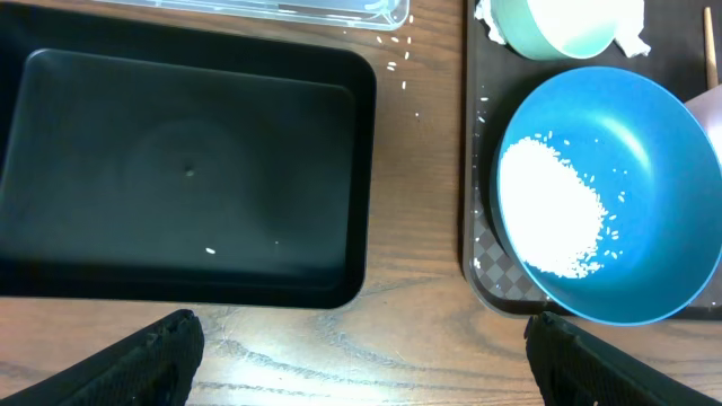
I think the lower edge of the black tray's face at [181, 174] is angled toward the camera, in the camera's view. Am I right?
yes
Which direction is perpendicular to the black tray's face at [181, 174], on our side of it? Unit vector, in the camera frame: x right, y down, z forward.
[0.16, -0.12, -0.98]
